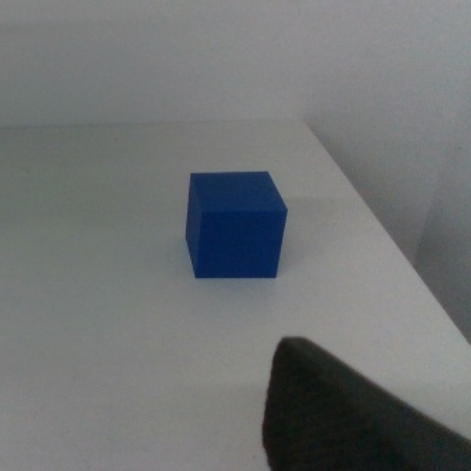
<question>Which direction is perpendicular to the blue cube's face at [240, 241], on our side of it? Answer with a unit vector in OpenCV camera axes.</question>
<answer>(0.18, 0.61, -0.78)</answer>
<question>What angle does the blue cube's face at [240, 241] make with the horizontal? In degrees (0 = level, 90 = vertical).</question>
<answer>86 degrees.</answer>
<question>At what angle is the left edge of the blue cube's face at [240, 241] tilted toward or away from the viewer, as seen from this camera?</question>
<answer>Toward by 13 degrees.</answer>
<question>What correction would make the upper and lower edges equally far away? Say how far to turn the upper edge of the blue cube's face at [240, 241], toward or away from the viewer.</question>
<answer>Turn it away from the viewer by 39 degrees.</answer>
